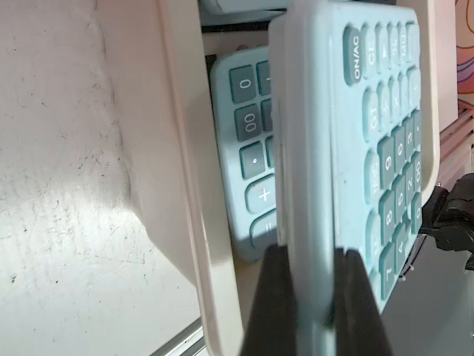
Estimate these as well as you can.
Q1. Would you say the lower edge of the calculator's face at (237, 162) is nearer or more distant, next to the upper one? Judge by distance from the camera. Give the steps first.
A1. Normal (right, down, forward): [0.38, 0.34, -0.86]
Result: more distant

